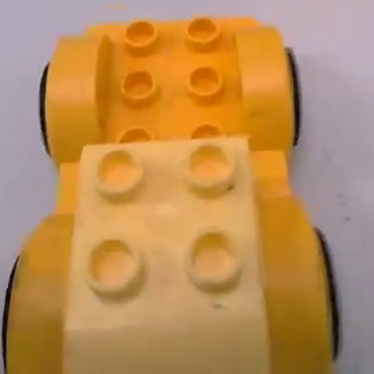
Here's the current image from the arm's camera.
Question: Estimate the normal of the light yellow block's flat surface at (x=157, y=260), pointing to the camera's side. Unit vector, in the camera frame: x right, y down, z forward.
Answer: (-0.01, -0.46, -0.89)

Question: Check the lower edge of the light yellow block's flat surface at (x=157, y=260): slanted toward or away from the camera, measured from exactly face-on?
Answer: Toward.

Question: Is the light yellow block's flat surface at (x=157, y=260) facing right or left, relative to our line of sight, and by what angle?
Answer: 4 deg left.

